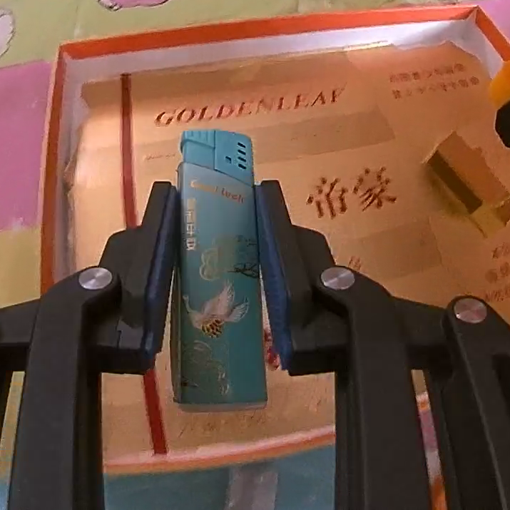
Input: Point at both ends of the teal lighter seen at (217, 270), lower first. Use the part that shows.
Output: (221, 409) and (214, 129)
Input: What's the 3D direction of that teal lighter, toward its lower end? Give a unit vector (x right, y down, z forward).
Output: (0.06, 0.98, -0.20)
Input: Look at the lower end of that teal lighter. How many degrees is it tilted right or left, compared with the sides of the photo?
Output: Right by 2 degrees
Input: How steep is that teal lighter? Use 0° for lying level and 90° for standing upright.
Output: 10 degrees
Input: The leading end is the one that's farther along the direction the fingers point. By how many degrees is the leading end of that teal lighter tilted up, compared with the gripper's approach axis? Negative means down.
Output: 40
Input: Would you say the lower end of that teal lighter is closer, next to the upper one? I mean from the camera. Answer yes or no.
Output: Yes
